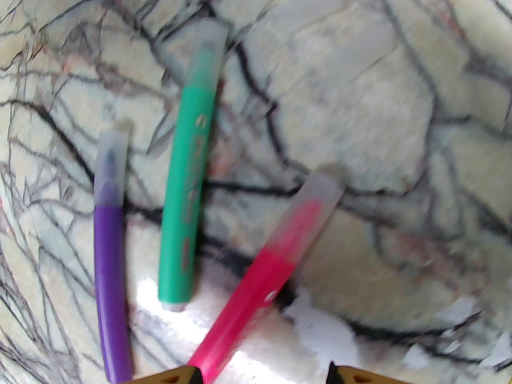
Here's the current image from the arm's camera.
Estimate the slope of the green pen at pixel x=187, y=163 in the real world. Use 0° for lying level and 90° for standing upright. 2 degrees.
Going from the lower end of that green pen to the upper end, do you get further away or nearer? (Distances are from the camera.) Further away.
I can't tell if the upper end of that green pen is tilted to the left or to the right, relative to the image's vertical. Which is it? Right.
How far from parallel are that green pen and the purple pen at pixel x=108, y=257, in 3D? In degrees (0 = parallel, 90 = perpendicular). 5 degrees.
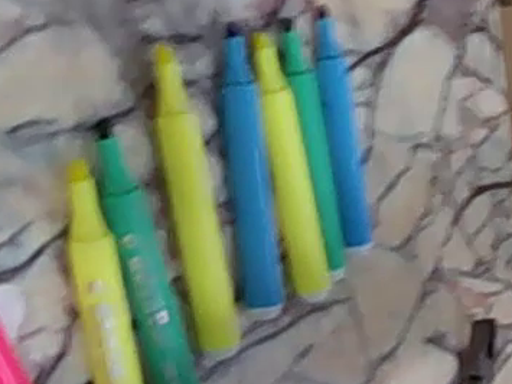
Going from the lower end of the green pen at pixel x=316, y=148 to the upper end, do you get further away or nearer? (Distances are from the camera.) Nearer.
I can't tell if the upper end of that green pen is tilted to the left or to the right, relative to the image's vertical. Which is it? Left.
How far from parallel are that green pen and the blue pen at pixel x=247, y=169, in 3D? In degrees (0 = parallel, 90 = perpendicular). 7 degrees.
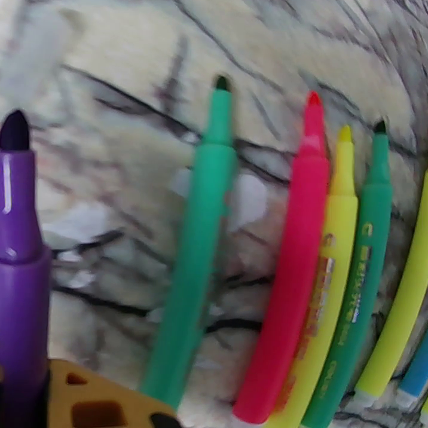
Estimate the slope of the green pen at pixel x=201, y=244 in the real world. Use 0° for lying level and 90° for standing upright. 0 degrees.
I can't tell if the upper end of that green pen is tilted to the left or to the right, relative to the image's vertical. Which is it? Right.
